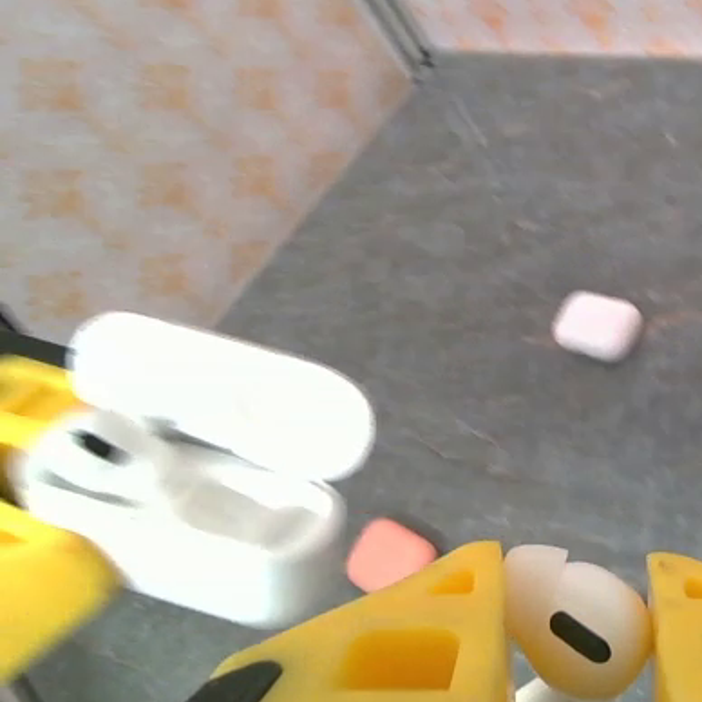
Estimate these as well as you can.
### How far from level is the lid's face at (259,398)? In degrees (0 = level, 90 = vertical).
39°.

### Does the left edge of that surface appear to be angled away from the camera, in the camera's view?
Yes.

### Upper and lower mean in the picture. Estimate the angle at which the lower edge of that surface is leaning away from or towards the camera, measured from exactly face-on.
1° towards the camera.

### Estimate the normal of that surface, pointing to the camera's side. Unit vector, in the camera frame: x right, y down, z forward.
(-0.25, -0.07, -0.97)

